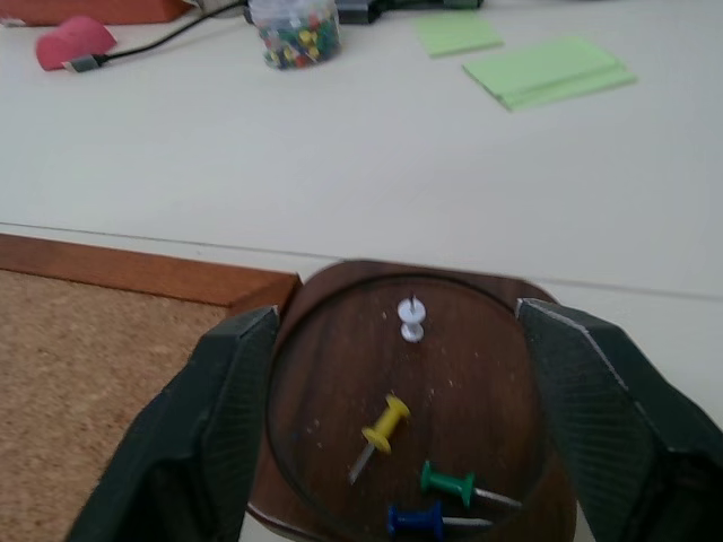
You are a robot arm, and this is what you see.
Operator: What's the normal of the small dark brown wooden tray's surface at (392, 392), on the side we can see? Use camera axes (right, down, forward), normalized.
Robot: (-0.06, -0.67, -0.74)
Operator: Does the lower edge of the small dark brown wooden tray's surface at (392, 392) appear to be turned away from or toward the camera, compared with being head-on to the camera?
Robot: toward
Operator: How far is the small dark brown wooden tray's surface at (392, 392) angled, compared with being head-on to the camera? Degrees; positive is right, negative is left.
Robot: 0
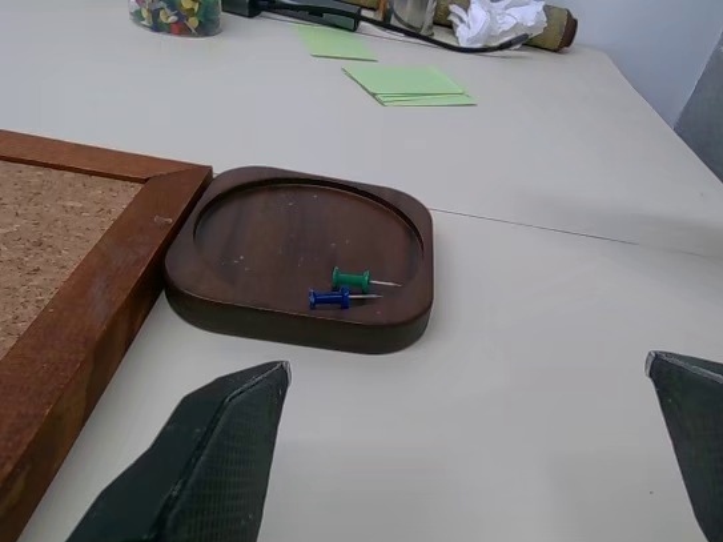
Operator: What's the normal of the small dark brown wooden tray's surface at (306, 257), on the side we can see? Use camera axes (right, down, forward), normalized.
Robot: (0.14, -0.81, -0.57)
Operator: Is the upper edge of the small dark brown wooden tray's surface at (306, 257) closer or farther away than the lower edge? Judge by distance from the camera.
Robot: farther away
